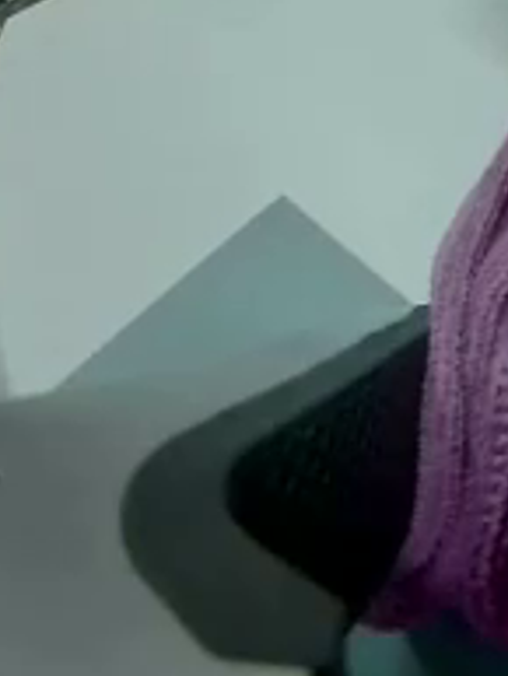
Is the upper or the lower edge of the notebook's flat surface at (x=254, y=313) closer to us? lower
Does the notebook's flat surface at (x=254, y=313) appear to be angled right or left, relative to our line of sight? left
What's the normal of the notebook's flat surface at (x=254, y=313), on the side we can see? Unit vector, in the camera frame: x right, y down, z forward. x=-0.48, y=-0.41, z=-0.78
